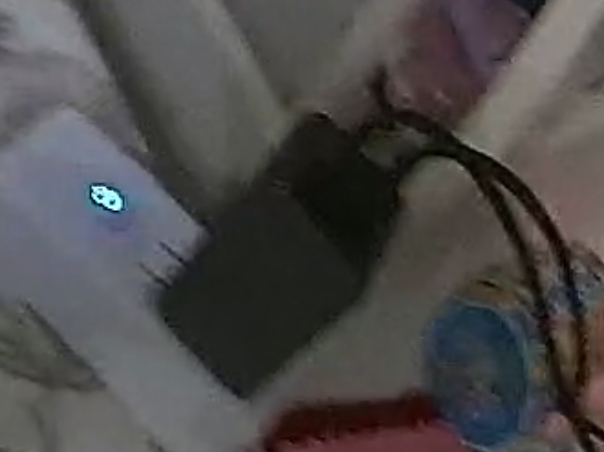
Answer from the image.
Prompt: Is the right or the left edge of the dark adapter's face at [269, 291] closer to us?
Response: right

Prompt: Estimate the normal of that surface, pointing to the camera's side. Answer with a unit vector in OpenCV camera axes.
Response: x=-0.42, y=0.50, z=-0.76

